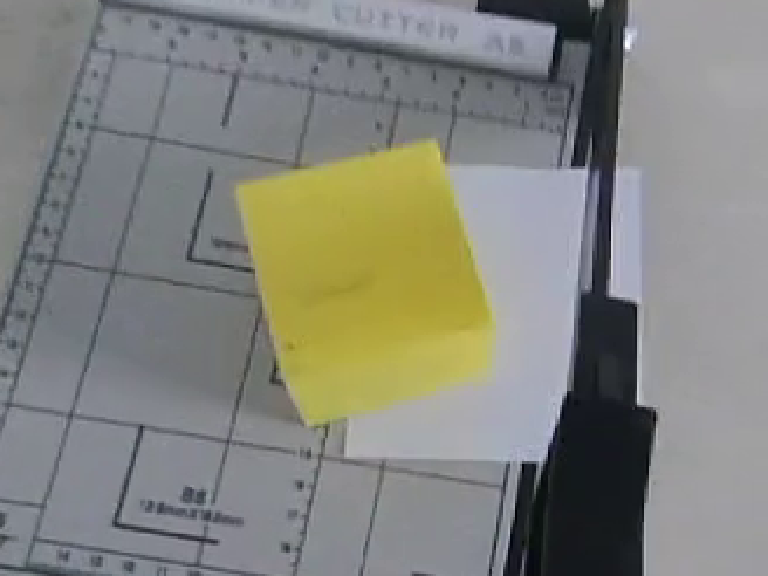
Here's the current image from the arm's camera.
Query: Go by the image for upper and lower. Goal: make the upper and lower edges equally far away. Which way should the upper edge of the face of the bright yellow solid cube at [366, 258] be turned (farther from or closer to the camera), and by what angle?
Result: turn it 22 degrees closer to the camera
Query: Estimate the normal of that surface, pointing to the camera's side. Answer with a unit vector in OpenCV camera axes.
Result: [-0.04, -0.34, -0.94]
